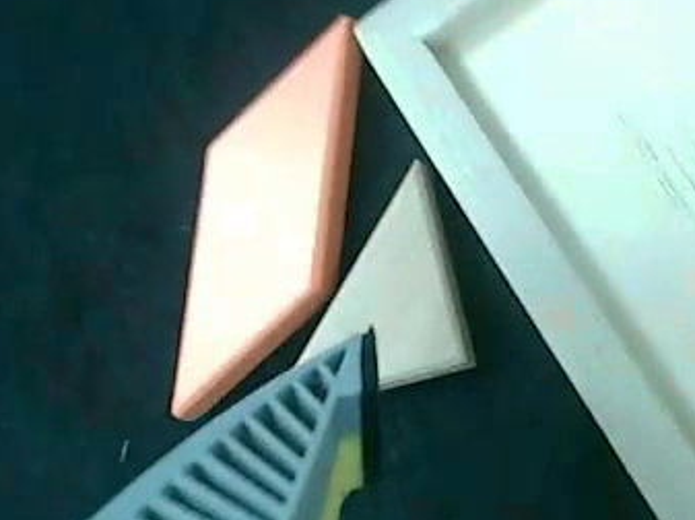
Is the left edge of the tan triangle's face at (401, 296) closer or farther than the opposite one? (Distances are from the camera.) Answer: Farther.
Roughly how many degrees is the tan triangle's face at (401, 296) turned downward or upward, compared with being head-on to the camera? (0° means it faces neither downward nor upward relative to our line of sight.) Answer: 8 degrees upward.
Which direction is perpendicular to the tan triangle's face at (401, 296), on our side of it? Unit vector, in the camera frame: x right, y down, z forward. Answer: (-0.35, -0.17, -0.92)
